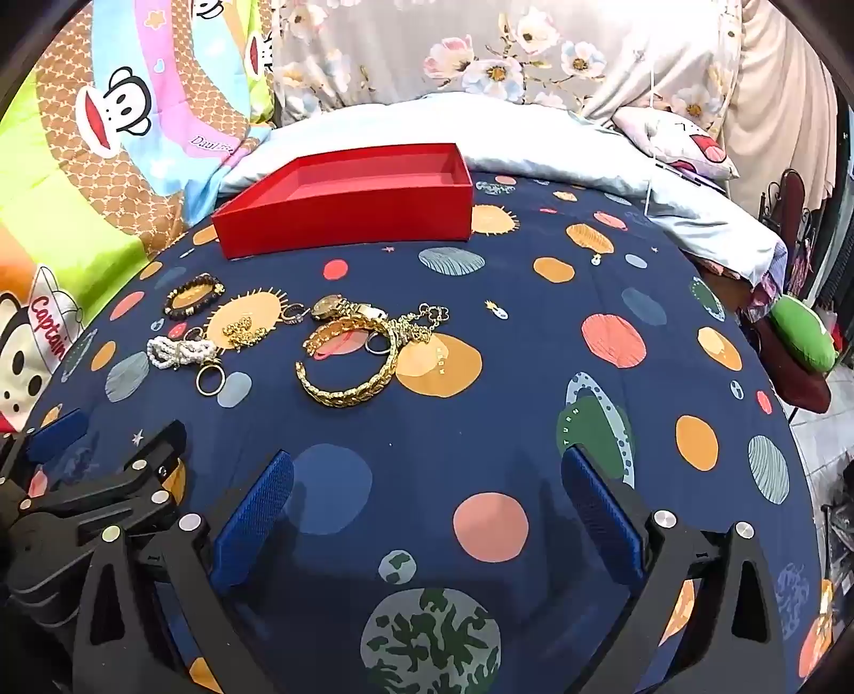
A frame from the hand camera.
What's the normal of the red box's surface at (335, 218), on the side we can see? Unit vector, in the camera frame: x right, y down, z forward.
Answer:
[-0.02, 0.71, -0.71]
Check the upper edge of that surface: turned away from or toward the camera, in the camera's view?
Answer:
Toward the camera
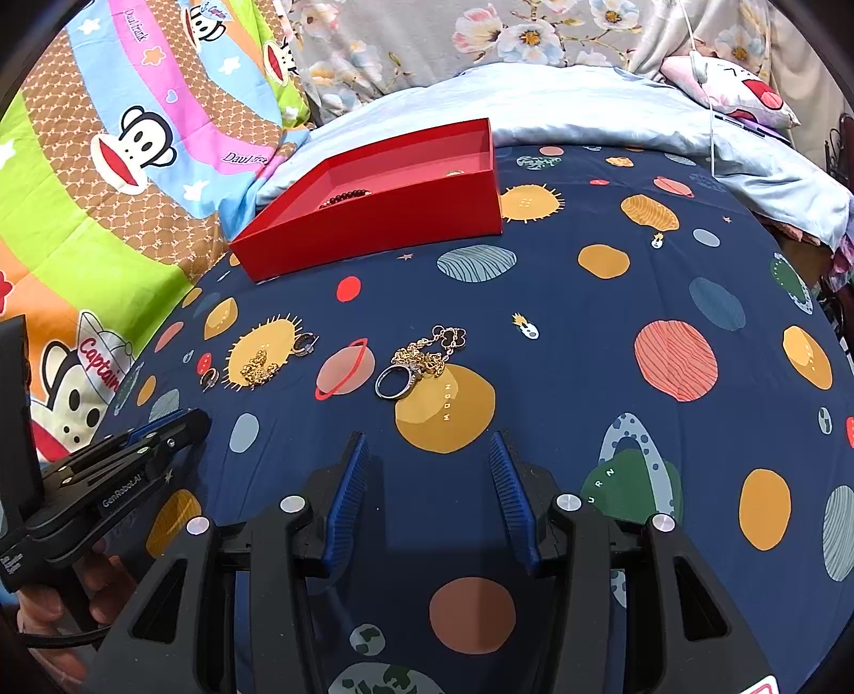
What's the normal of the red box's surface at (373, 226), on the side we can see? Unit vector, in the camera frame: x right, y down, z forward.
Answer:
[-0.15, 0.76, -0.64]
